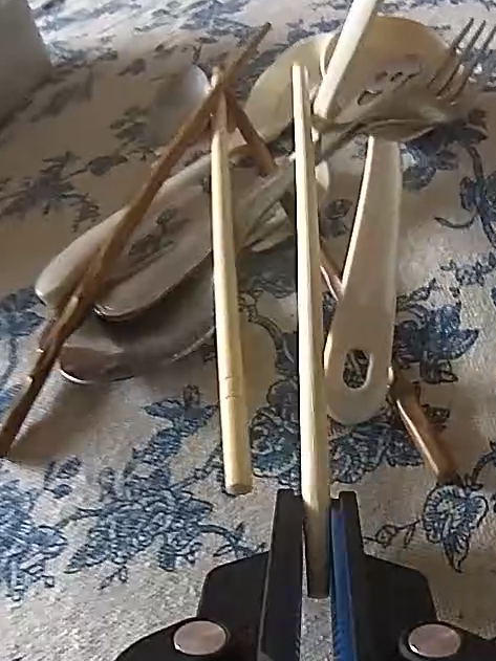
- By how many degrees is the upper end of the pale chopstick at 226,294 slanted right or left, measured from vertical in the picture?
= 3° left
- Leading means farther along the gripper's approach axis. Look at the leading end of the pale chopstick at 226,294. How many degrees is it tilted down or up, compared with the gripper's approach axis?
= 37° up
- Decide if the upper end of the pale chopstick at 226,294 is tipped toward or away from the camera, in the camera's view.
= Away
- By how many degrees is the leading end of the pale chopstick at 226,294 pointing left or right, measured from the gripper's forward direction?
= 9° left
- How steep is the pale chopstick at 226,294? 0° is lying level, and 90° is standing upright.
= 2°
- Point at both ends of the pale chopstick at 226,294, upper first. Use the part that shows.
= 219,94 and 239,494
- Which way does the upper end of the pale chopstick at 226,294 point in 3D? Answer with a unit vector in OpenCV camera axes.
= x=-0.06, y=-0.76, z=0.65
